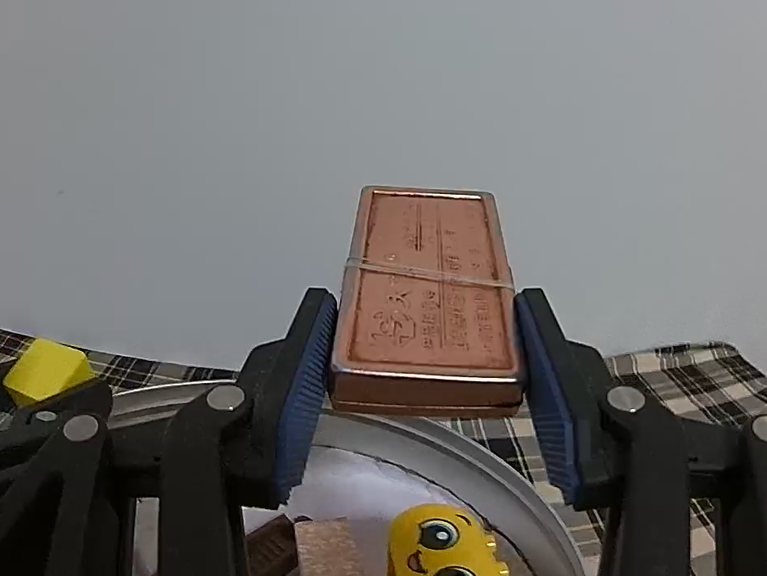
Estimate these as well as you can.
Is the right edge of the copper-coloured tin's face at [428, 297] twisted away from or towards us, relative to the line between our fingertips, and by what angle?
2° away

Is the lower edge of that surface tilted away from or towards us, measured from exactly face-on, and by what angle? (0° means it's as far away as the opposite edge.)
44° towards

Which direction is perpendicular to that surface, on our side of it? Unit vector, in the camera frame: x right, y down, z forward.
[-0.01, -0.70, -0.71]

